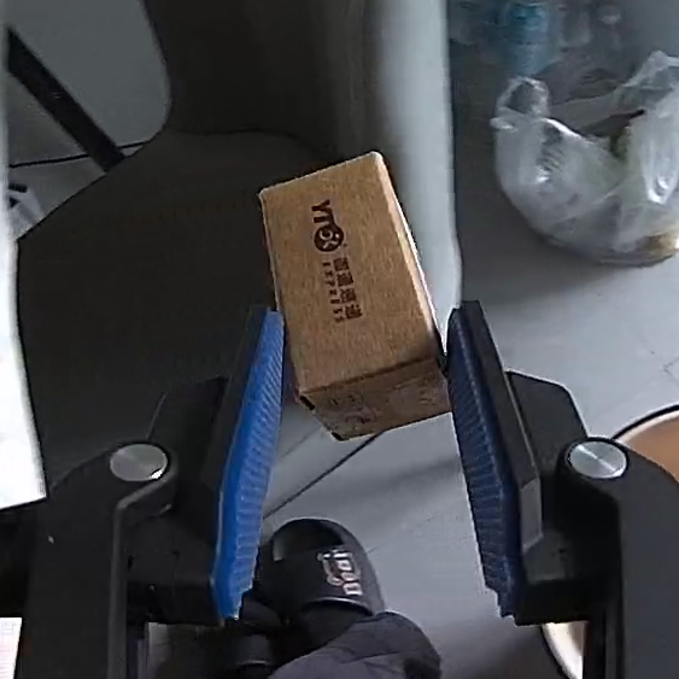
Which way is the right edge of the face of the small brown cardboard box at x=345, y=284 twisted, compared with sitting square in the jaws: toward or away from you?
toward
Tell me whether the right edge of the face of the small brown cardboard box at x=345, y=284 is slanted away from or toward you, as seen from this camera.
toward
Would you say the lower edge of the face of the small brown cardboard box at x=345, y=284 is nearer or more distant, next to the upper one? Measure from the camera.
nearer
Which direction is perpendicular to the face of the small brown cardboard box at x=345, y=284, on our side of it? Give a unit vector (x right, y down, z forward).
x=-0.27, y=-0.28, z=-0.92
